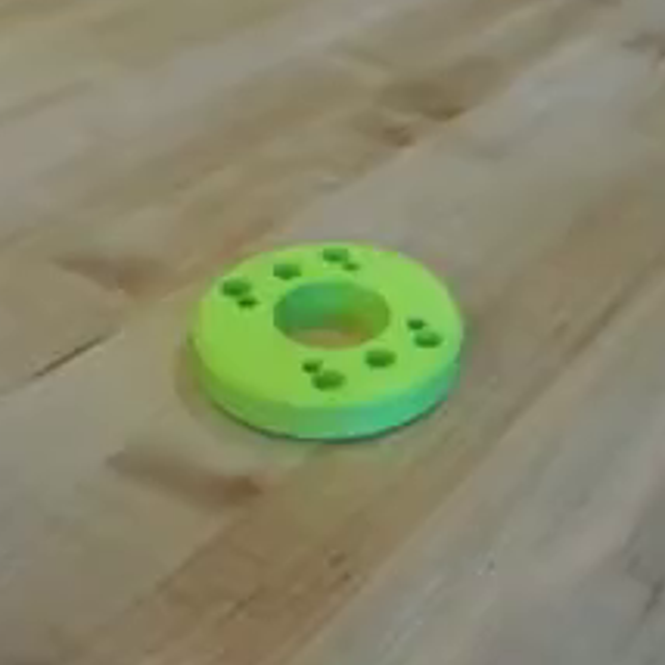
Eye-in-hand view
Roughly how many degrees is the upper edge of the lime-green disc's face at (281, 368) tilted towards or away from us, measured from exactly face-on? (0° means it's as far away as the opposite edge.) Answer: 48° away
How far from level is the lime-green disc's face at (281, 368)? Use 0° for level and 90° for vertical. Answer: 1°
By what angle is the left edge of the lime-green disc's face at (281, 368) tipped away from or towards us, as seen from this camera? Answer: 4° away
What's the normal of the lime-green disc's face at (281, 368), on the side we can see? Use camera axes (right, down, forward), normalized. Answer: [-0.01, -0.76, -0.65]
